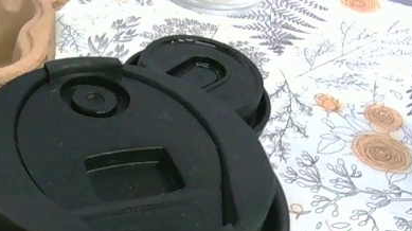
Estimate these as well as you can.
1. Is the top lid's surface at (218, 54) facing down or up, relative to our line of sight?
Up.
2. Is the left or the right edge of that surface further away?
Right.
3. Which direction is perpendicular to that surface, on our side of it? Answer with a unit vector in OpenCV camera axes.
(0.28, -0.76, -0.58)
